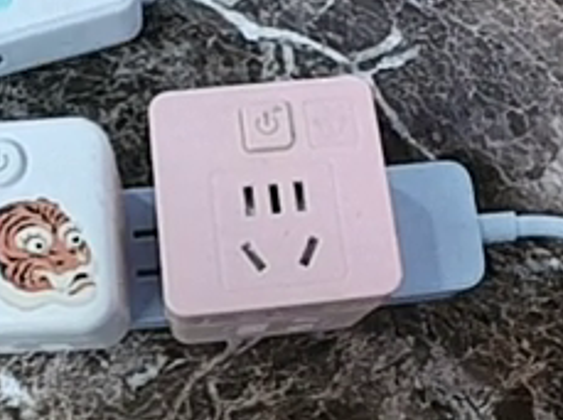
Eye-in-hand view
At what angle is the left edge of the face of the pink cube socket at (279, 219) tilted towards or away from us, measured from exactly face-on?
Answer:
towards us by 5°
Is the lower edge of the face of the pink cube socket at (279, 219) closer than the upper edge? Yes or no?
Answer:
yes
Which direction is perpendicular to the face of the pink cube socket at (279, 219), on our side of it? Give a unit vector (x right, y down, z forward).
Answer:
[0.09, -0.26, -0.96]
